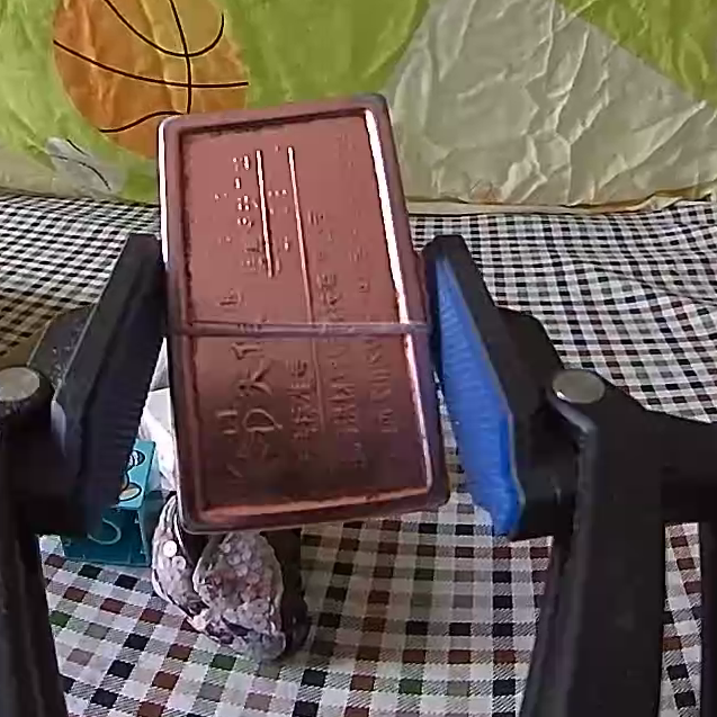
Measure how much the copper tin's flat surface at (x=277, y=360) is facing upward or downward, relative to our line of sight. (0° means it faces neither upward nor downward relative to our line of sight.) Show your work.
Normal (right, down, forward): [0.04, -0.14, -0.99]
Result: 8° upward
